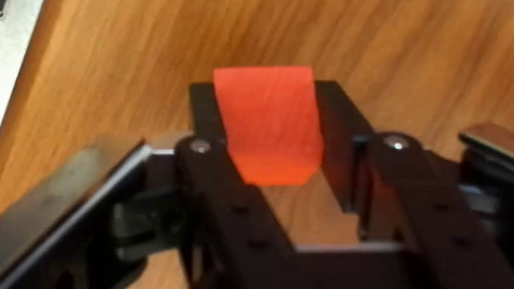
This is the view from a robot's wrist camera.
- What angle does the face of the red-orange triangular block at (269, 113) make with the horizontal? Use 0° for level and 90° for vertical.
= 44°
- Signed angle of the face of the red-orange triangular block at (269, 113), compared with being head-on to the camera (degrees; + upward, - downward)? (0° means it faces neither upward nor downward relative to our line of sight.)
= 21
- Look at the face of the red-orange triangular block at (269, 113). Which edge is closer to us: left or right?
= the left edge
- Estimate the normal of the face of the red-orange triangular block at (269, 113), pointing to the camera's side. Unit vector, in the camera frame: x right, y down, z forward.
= (0.11, -0.30, -0.95)
